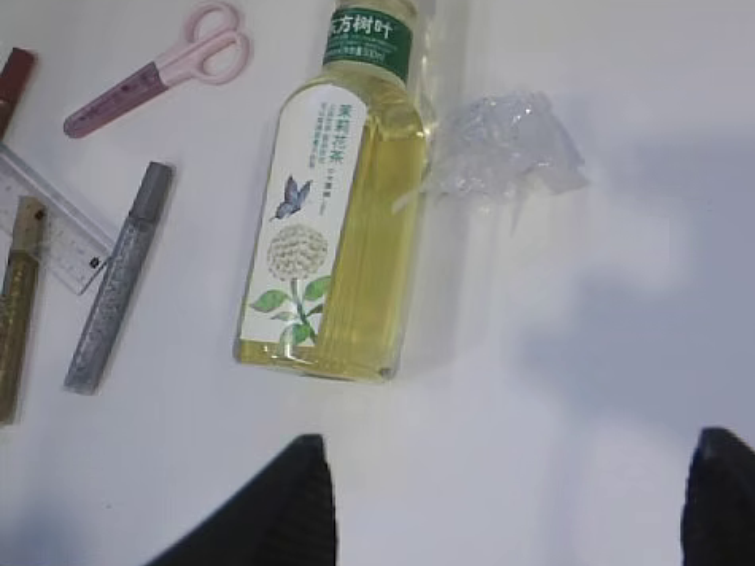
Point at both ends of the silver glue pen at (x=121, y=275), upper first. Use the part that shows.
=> (x=162, y=162) and (x=79, y=393)
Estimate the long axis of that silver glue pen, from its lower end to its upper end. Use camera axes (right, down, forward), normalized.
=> [0.30, -0.95, 0.08]
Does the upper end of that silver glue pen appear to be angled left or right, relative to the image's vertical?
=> right
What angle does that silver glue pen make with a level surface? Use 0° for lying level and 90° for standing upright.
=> 1 degree
